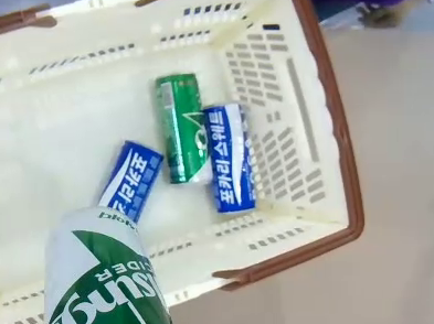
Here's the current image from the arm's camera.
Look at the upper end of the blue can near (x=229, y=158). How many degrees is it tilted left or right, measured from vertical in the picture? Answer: left by 8 deg
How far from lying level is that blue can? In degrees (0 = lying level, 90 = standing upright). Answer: 0 deg
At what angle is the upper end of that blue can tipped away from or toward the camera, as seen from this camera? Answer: toward by 1 deg
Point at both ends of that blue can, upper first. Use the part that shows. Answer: (x=221, y=104) and (x=236, y=212)
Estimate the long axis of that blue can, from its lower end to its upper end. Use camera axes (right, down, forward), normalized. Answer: (-0.13, -0.99, -0.02)
